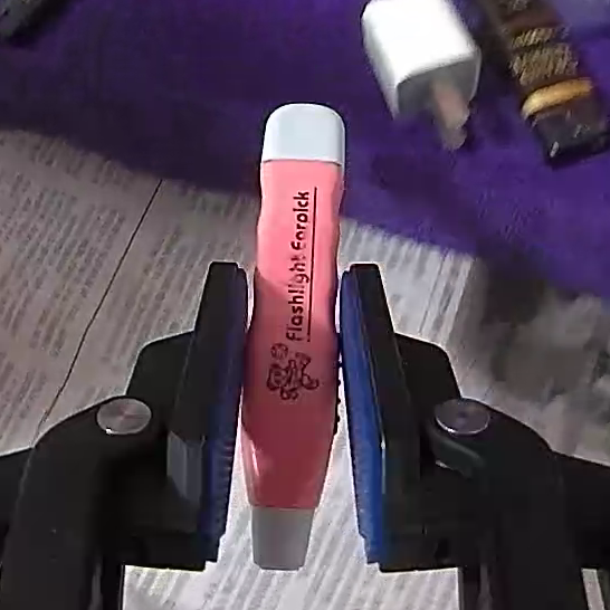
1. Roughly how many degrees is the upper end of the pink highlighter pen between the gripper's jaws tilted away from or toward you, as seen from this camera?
Away from me by 7 degrees.
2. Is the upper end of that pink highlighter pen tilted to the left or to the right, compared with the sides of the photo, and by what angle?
To the right by 4 degrees.
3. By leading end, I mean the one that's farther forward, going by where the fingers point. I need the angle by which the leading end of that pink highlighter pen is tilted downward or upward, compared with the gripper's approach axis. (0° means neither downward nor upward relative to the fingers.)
Upward by 50 degrees.
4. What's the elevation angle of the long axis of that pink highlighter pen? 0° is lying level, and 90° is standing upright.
7 degrees.
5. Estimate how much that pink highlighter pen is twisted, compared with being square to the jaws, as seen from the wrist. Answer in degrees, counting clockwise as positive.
4
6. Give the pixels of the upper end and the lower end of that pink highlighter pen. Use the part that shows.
x=307, y=104 and x=278, y=569
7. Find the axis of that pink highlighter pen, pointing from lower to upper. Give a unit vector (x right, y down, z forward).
(0.06, -0.99, 0.15)
